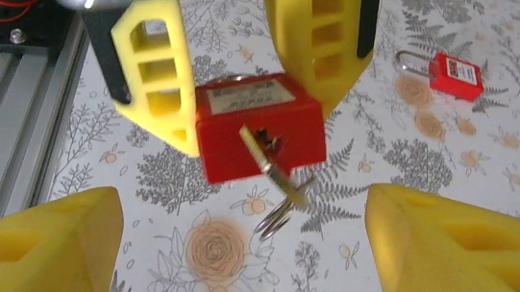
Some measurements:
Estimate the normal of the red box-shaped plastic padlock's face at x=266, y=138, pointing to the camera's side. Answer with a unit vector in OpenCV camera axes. (0.20, 0.36, -0.91)
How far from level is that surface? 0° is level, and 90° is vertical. 51 degrees
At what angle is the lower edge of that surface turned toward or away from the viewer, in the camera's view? 20 degrees away
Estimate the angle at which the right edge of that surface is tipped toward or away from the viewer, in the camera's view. 14 degrees away
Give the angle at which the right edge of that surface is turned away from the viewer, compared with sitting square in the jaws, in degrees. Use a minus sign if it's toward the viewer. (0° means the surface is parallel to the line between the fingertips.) 9
